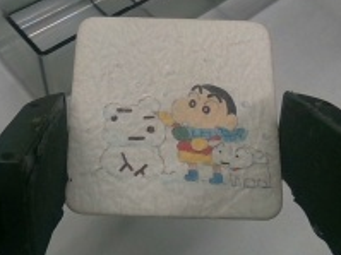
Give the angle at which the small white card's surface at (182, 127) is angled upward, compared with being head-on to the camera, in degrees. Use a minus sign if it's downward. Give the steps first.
Normal (right, down, forward): x=0.09, y=-0.23, z=-0.97
Result: 14
